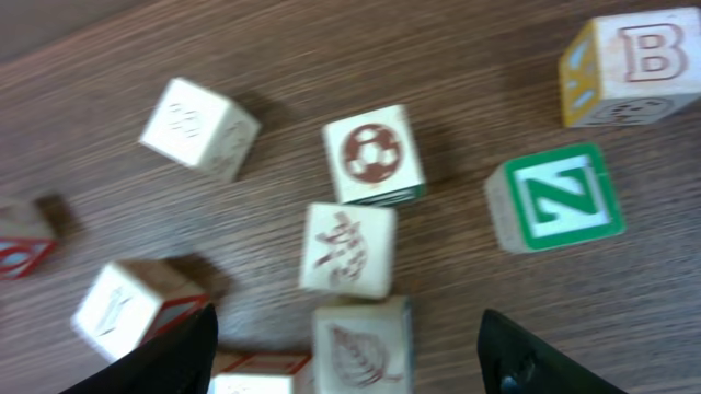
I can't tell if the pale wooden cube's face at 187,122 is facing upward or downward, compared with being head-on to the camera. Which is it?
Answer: up
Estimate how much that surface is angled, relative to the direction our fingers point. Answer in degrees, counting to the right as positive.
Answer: -9
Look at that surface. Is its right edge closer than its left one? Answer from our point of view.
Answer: yes
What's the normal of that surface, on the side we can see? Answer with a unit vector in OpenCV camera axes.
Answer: [-0.13, -0.14, -0.98]
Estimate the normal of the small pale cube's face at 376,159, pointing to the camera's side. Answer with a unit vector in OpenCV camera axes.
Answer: [-0.19, -0.16, -0.97]
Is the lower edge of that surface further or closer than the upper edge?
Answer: closer
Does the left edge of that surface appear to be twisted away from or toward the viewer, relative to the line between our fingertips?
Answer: away
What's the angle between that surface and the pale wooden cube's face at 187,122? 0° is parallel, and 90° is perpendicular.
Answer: 4 deg
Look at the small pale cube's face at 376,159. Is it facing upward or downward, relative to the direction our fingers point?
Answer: up
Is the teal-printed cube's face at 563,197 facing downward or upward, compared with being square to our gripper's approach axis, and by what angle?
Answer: up by 35 deg
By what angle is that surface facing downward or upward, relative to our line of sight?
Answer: up by 11 deg
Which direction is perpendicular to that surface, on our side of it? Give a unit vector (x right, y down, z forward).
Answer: [-0.18, -0.19, -0.97]
